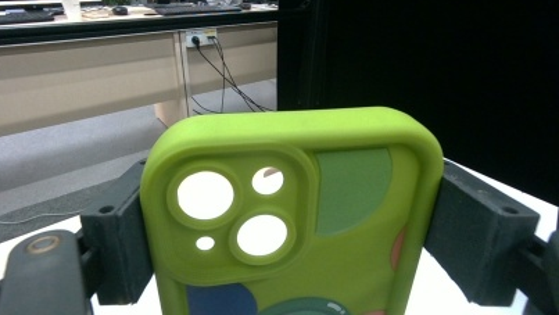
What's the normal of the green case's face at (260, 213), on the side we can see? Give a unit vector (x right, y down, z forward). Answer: (0.19, 0.40, -0.90)
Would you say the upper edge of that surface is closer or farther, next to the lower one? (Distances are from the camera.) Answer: closer
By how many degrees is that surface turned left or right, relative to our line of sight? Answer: 9 deg right
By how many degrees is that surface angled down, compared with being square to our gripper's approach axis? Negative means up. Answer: 4
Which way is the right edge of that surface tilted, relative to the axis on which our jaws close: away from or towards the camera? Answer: away
